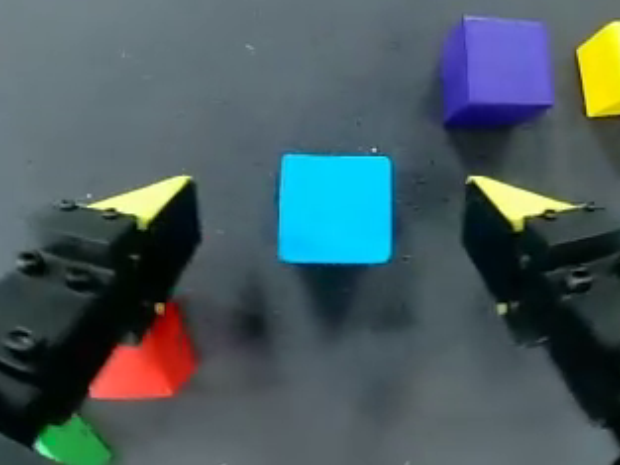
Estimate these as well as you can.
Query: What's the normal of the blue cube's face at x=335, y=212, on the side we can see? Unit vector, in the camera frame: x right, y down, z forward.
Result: (-0.05, 0.04, -1.00)
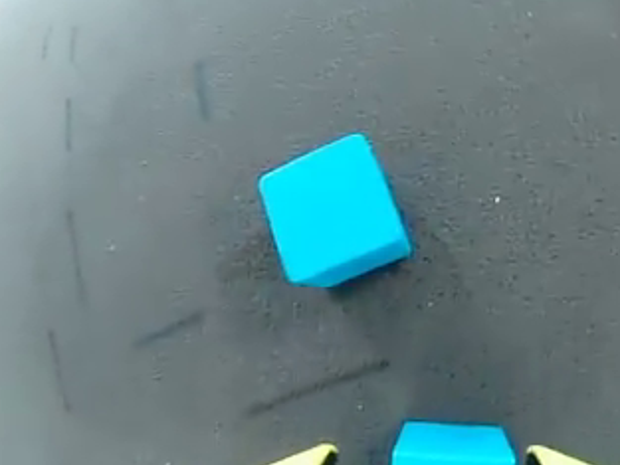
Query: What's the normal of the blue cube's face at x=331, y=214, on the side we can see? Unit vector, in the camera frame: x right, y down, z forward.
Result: (-0.32, -0.17, -0.93)
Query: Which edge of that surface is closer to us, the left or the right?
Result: the right edge
